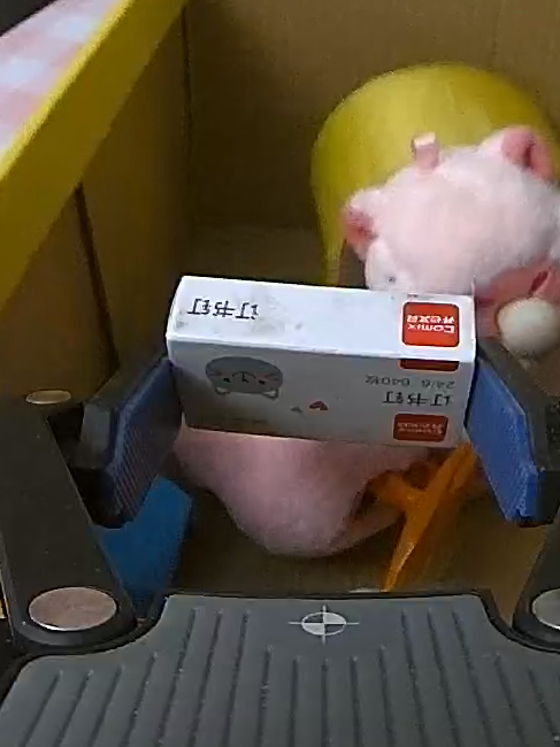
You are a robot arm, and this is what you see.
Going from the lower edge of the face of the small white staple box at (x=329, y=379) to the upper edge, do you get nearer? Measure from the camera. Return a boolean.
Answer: True
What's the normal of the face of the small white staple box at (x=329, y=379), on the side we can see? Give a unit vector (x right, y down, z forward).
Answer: [-0.15, 0.64, -0.76]
